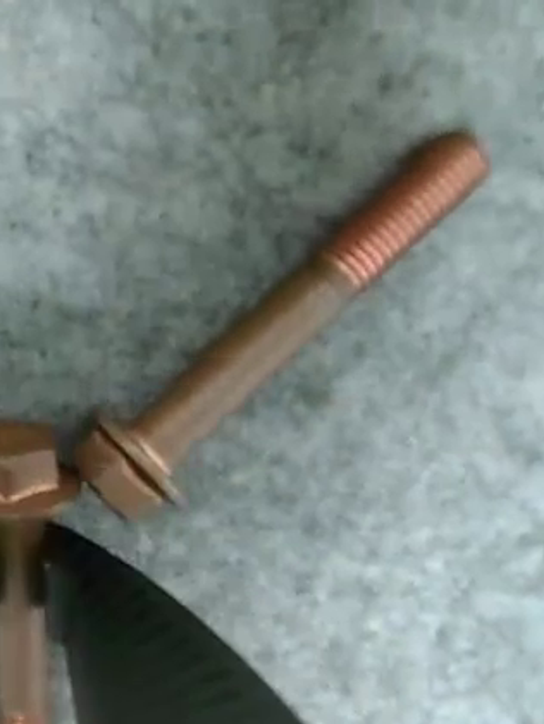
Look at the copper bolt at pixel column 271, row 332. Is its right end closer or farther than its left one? farther
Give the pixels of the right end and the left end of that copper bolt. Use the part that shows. column 476, row 140 and column 98, row 493
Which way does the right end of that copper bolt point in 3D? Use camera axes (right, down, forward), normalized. [0.70, -0.68, 0.21]
